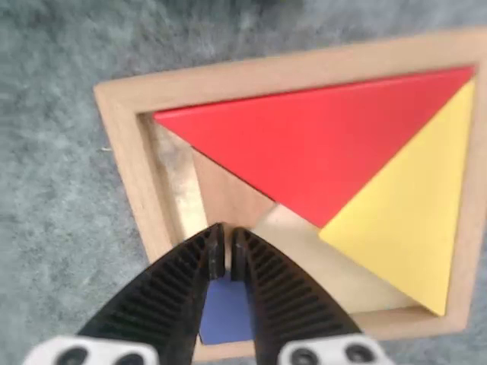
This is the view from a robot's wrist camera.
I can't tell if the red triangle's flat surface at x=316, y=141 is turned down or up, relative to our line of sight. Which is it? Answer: Down
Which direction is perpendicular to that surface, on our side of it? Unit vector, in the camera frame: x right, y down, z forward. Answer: [0.02, 0.44, -0.90]
